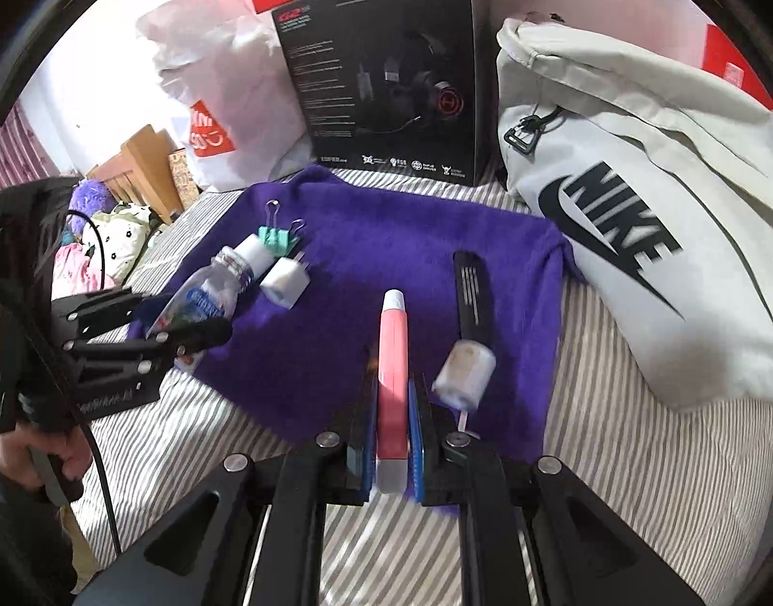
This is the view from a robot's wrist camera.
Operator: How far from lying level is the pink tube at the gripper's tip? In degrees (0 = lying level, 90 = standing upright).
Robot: 0°
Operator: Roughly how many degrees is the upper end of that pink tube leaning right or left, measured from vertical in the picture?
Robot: 0°
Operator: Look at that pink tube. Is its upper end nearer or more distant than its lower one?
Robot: more distant
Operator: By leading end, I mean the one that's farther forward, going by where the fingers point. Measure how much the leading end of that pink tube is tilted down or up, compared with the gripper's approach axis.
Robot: up by 42°
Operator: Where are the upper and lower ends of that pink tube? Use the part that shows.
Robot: 394,289 and 393,495
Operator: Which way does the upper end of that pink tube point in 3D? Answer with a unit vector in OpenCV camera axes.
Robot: [0.02, -0.83, 0.56]
